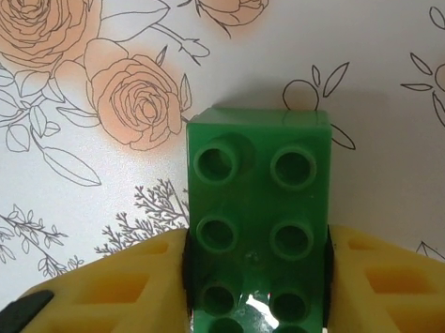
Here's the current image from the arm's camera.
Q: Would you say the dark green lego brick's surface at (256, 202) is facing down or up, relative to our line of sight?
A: Down
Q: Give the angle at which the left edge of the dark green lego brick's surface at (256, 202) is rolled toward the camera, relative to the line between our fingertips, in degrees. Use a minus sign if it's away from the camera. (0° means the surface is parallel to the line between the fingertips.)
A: -7
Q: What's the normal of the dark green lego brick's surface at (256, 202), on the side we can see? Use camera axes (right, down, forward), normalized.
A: x=-0.19, y=0.29, z=-0.94
